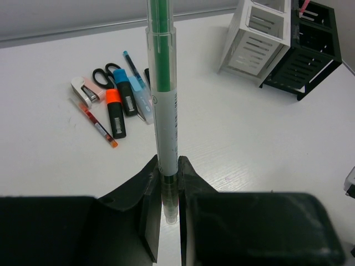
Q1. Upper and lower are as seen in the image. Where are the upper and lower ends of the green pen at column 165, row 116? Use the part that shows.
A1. column 159, row 0 and column 171, row 223

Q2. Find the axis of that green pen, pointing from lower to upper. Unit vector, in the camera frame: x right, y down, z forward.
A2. x=-0.01, y=-0.78, z=-0.62

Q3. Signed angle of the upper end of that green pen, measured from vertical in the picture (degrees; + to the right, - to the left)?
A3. -3

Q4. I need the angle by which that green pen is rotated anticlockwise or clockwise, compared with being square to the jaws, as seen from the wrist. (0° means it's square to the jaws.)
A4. 0 degrees

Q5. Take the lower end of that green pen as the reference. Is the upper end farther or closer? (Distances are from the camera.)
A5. closer

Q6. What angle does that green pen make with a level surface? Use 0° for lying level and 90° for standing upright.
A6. 64 degrees

